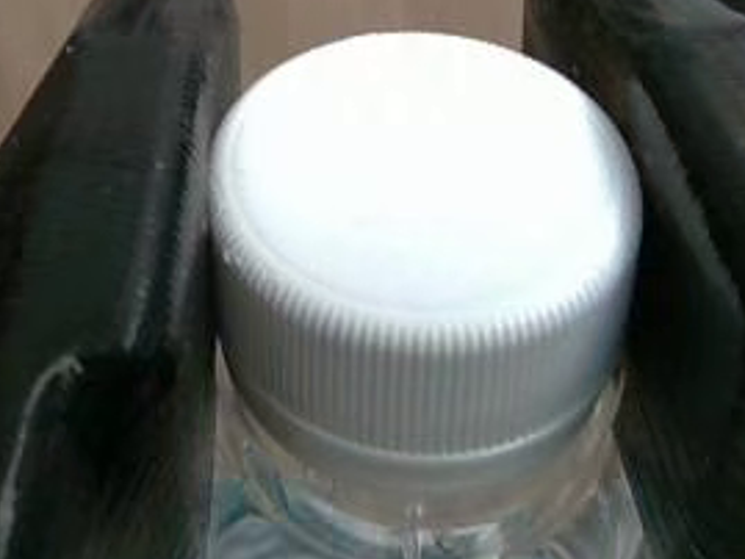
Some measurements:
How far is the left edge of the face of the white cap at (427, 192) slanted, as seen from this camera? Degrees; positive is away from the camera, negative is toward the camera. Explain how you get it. Normal (right, down, forward): (-0.04, -0.61, -0.79)
Result: 0
